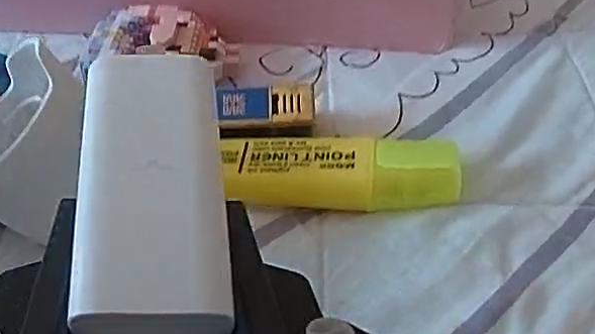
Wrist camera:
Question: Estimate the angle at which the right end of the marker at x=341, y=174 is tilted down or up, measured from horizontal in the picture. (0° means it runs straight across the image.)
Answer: 2 degrees down.

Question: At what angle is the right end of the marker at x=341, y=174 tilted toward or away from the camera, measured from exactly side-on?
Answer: 4 degrees toward.

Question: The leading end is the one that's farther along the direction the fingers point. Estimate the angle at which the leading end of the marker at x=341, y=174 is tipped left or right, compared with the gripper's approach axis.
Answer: 68 degrees left.

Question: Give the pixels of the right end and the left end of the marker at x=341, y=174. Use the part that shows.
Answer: x=464, y=178 and x=218, y=168

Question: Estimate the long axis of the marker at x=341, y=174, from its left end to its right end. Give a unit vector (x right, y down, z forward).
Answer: [0.99, 0.06, -0.15]

